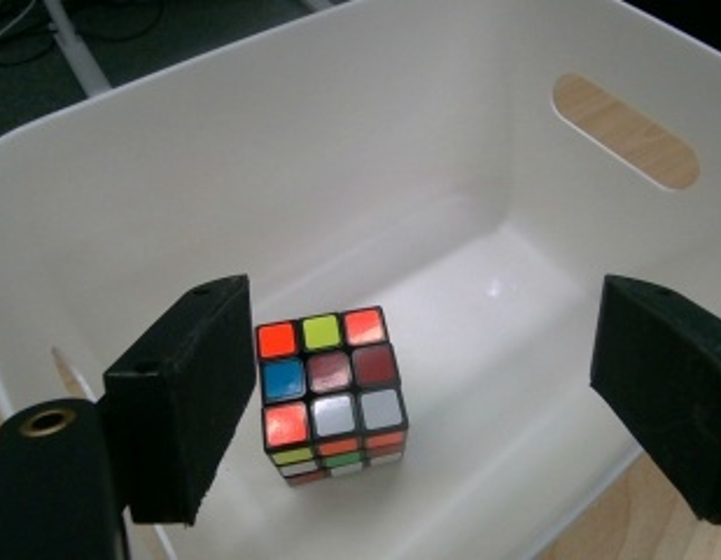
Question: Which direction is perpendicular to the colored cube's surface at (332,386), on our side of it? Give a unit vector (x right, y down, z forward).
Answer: [0.00, -0.54, -0.84]

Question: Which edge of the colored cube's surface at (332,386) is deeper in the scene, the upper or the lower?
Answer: the upper edge

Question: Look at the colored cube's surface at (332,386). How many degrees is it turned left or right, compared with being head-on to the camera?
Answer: left by 3°

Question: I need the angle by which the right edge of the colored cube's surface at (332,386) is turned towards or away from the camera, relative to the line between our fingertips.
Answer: away from the camera by 1°

